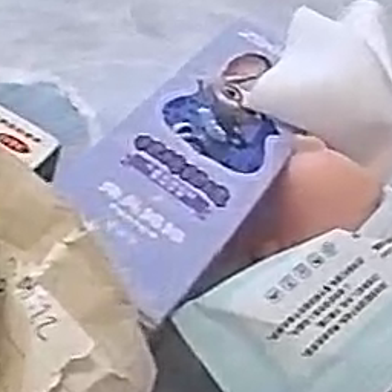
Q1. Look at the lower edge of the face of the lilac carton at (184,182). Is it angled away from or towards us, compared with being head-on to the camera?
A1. Towards us.

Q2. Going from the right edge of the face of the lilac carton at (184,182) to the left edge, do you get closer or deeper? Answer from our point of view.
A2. Closer.

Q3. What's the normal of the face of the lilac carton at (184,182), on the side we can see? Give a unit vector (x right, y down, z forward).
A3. (0.38, -0.70, -0.60)

